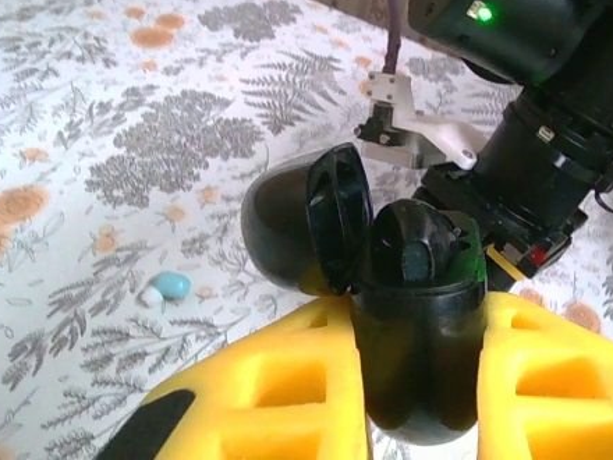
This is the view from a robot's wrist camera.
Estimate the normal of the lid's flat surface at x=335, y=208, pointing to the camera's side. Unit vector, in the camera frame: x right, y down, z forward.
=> (0.86, -0.24, -0.45)
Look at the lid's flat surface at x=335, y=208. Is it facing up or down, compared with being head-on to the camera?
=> up
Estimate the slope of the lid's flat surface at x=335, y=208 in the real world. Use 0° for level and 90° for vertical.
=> 54 deg
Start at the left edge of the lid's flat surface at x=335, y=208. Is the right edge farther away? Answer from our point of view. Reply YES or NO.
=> YES
